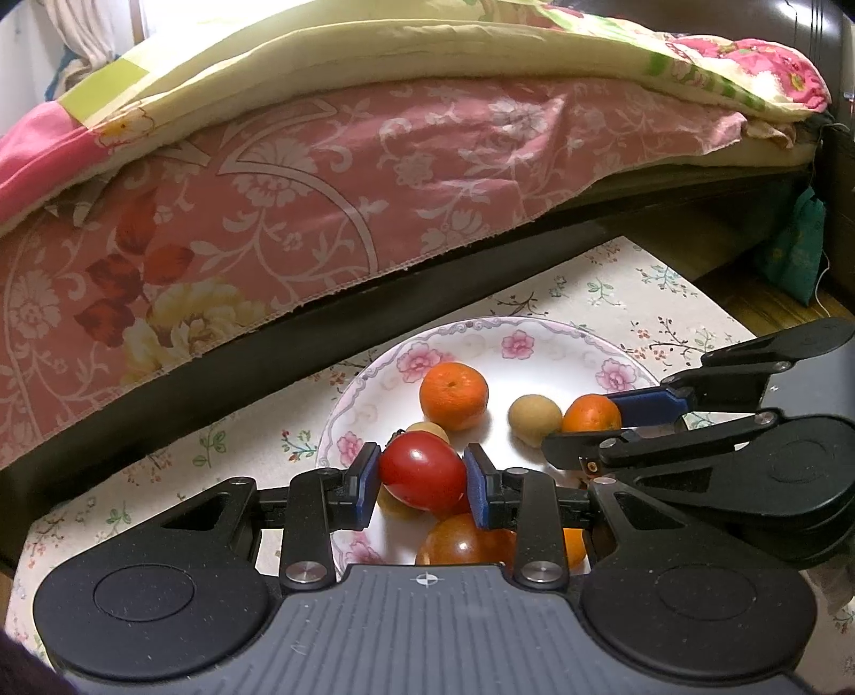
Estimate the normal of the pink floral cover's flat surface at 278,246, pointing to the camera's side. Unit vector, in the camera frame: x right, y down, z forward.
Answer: (0.42, 0.30, -0.86)
